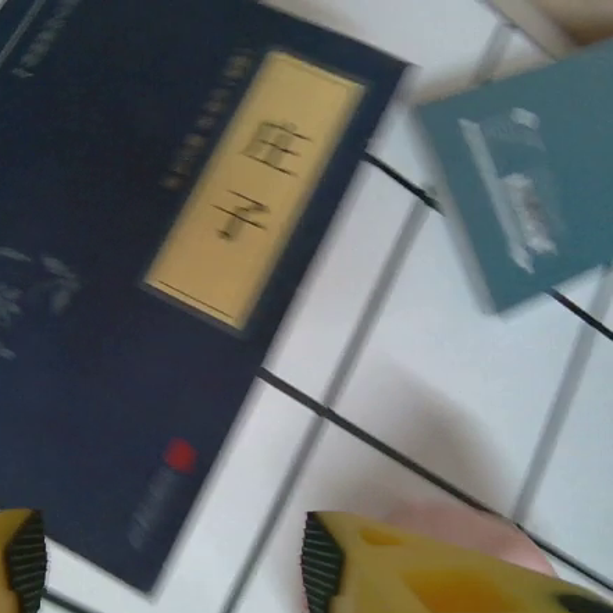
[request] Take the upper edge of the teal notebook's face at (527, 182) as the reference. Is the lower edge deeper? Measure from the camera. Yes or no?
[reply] No
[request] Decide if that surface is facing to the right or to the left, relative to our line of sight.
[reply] Right
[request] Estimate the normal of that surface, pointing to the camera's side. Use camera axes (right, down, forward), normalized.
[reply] x=0.47, y=-0.11, z=-0.88
